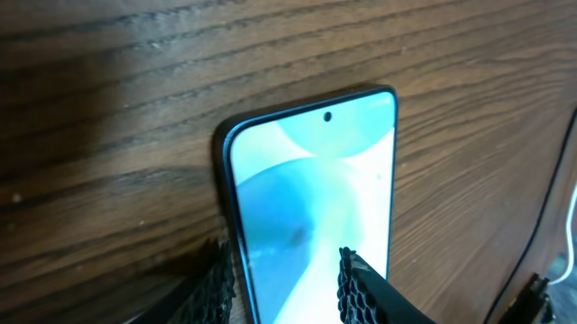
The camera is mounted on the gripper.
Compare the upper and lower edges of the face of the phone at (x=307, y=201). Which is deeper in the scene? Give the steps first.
Normal (right, down, forward): x=0.55, y=0.28, z=-0.78
Result: the lower edge
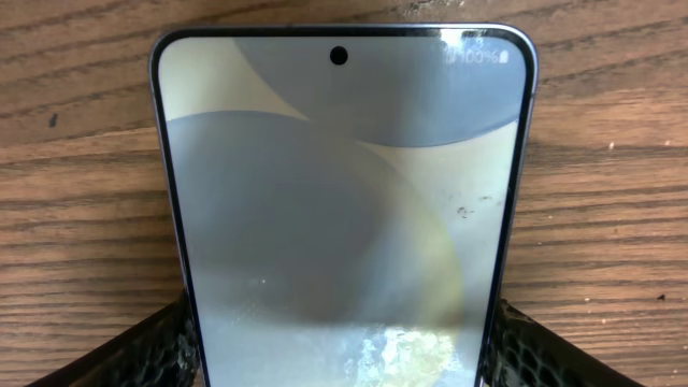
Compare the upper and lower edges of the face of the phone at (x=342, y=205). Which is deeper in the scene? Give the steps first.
Normal (right, down, forward): x=-0.03, y=0.35, z=-0.94
Result: the lower edge
